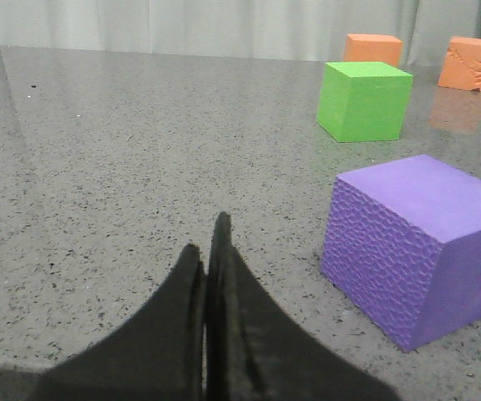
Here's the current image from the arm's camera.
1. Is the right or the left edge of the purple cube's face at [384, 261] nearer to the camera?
right
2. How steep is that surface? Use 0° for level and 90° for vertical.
89 deg
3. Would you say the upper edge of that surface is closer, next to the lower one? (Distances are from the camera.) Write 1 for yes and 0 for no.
1
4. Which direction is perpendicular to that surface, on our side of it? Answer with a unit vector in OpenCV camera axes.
x=-0.87, y=0.19, z=-0.45
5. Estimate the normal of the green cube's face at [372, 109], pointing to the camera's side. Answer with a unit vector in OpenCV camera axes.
x=0.20, y=0.50, z=-0.84
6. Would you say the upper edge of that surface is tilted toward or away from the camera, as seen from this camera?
toward
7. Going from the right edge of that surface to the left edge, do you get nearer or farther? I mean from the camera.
nearer
